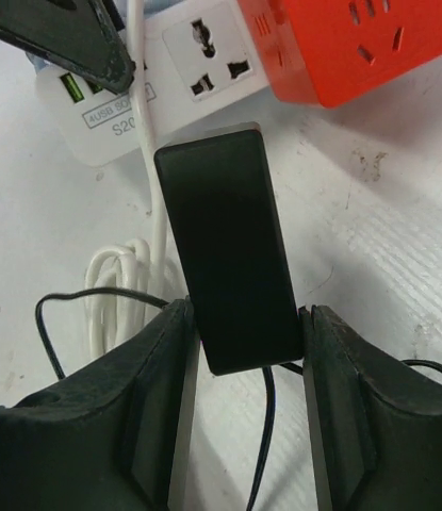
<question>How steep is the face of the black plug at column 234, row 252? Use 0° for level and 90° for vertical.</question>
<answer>44 degrees</answer>
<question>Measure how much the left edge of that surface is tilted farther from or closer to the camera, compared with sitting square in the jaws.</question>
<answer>0 degrees</answer>
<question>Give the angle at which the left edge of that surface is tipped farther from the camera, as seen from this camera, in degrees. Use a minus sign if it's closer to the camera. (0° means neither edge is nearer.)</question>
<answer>3</answer>
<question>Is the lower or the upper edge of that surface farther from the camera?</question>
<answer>lower</answer>
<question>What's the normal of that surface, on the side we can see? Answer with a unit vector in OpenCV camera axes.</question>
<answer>[-0.08, 0.27, -0.96]</answer>
